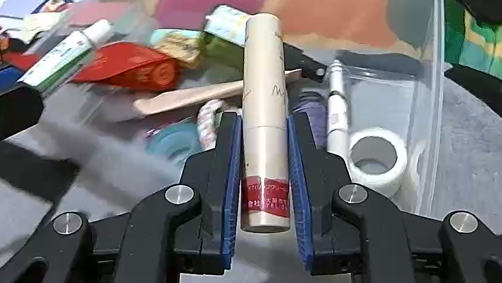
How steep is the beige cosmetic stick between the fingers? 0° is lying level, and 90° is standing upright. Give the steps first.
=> Ends: upper (263, 13); lower (269, 233)
Axis, lower to upper (right, down, forward): x=0.00, y=-0.87, z=0.48
Up: x=-0.17, y=-0.57, z=-0.80
Result: 7 deg.
